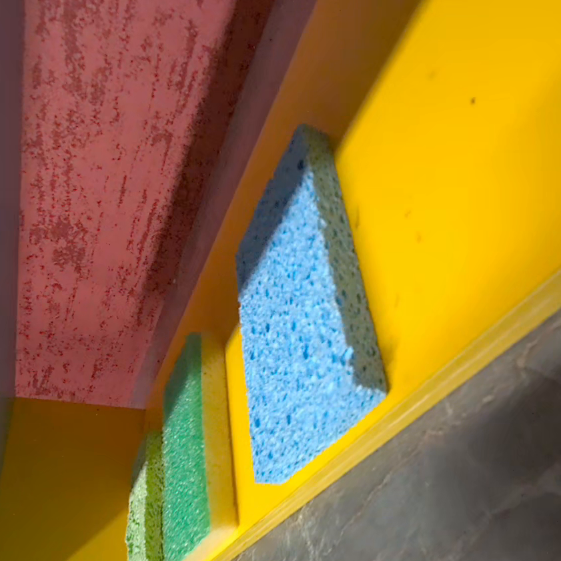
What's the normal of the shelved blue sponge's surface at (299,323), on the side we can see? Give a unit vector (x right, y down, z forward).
x=-0.89, y=-0.21, z=-0.40

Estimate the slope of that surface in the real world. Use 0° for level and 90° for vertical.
1°.

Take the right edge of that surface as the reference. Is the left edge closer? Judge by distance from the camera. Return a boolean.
False

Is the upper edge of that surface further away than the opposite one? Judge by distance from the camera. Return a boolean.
True

